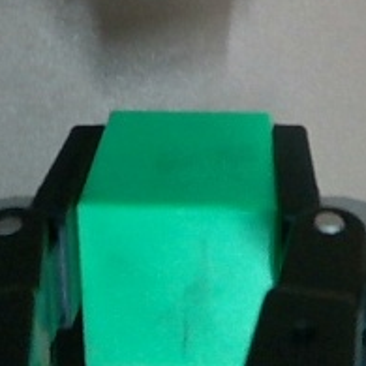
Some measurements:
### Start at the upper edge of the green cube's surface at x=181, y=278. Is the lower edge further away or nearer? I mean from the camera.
further away

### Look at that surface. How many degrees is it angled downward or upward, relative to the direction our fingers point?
downward by 5°

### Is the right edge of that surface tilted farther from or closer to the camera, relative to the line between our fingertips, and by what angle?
farther from the camera by 2°

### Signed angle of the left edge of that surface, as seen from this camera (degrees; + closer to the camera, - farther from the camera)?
-2

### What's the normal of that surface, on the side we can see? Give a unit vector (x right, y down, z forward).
[-0.03, 0.49, -0.87]

